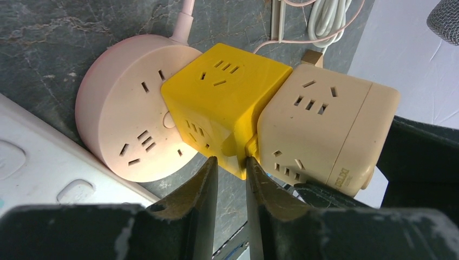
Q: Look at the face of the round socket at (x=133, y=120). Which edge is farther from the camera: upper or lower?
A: the lower edge
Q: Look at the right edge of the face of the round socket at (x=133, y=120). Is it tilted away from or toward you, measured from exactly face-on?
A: away from me
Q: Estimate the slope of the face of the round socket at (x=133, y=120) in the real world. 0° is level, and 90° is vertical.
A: 1°
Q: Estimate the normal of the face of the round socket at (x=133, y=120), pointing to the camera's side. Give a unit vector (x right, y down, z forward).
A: [0.76, 0.39, -0.52]
